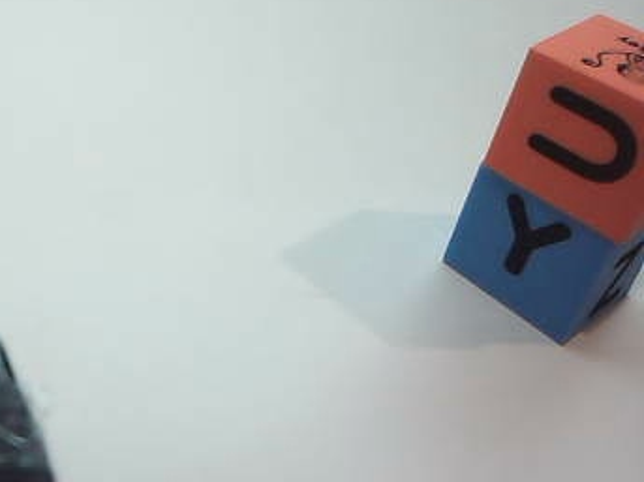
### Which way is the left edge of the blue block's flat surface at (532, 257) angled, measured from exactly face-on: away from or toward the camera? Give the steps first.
Normal (right, down, forward): x=-0.65, y=0.37, z=-0.66
Result: away

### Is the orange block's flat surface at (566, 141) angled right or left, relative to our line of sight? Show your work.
Normal (right, down, forward): x=-0.65, y=0.36, z=-0.66
Result: left

